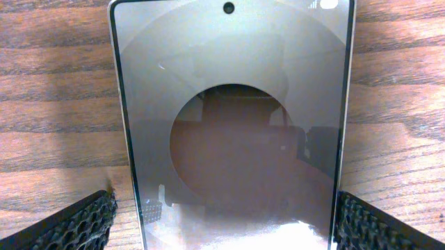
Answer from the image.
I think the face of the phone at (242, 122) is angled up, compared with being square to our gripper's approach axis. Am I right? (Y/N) Y
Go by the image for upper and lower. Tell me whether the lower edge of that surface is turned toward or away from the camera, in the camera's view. away
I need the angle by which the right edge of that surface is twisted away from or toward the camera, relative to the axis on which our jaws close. 0°
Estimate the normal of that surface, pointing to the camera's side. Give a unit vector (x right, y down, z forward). (-0.01, 0.25, -0.97)
